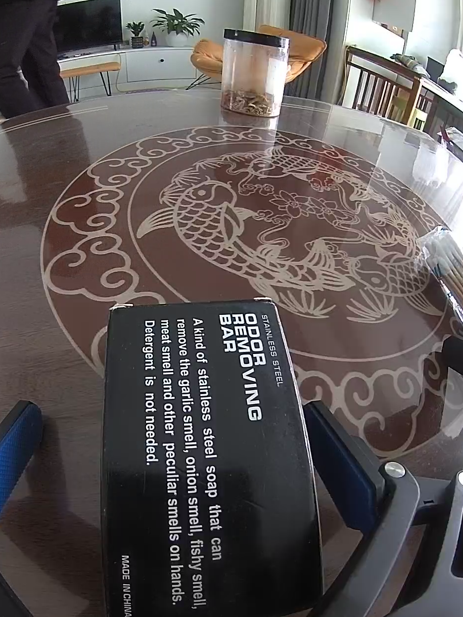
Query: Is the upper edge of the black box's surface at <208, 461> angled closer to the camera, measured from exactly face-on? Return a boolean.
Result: false
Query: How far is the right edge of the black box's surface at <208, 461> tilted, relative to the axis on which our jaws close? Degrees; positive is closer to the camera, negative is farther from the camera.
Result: 2
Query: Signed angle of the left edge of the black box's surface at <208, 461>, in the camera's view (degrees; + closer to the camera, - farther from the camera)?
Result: 6
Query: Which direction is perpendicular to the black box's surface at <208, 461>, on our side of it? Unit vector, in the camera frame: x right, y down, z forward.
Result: x=0.15, y=-0.60, z=-0.78
